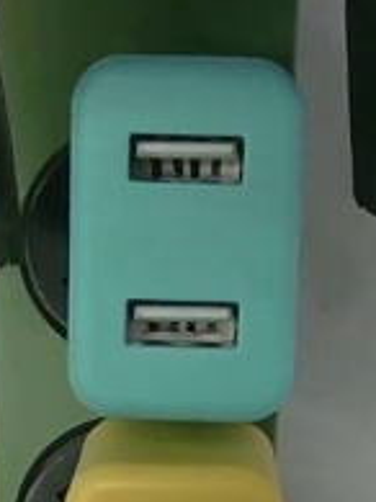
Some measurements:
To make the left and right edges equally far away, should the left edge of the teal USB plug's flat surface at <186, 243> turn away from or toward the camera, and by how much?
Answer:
turn it toward the camera by 1°
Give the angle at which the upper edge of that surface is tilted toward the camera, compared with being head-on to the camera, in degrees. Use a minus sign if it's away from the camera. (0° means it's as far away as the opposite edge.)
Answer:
0
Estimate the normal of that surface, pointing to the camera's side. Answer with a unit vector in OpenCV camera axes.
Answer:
(-0.01, 0.00, -1.00)
